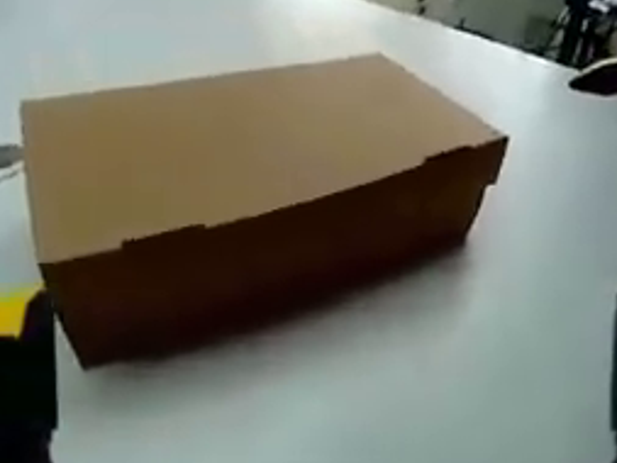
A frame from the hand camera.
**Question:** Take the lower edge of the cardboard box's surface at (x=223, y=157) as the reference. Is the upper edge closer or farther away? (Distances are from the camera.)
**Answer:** Farther away

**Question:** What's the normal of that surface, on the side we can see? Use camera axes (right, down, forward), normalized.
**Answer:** [0.10, -0.73, -0.67]

